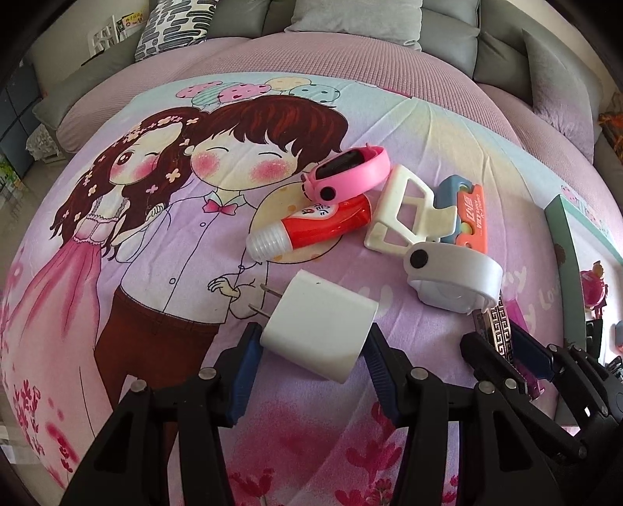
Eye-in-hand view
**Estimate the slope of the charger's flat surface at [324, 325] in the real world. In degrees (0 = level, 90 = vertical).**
3 degrees

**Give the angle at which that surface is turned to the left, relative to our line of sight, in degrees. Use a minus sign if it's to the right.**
-3

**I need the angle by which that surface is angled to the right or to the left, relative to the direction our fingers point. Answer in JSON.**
{"direction": "left", "degrees": 1}

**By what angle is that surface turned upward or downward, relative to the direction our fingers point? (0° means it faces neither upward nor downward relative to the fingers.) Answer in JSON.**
{"direction": "up", "degrees": 41}

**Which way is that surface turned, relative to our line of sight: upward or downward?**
up

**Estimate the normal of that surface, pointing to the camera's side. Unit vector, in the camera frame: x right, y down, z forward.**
x=0.01, y=-0.49, z=-0.87

